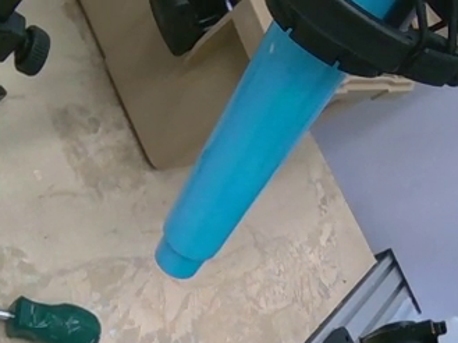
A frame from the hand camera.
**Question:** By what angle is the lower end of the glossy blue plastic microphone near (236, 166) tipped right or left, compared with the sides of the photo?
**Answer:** 32° left

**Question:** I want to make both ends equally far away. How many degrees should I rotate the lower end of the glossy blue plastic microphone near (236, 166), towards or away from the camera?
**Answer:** turn it 36° towards the camera

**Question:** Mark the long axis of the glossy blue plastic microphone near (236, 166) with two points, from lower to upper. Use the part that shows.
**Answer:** (168, 274) and (310, 47)

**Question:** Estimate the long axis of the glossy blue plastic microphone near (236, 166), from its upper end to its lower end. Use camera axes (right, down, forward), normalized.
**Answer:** x=-0.44, y=0.69, z=0.57

